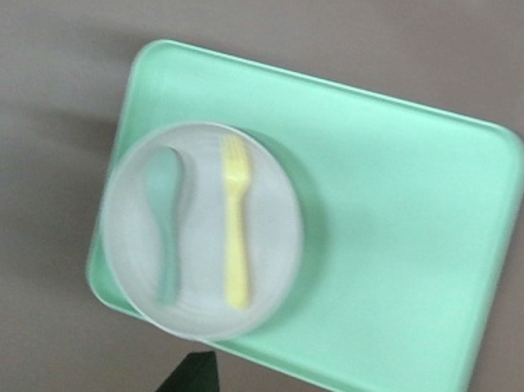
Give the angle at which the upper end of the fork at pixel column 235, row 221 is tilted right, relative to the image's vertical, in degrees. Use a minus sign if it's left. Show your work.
Ends: upper column 234, row 135; lower column 236, row 310
Result: -1

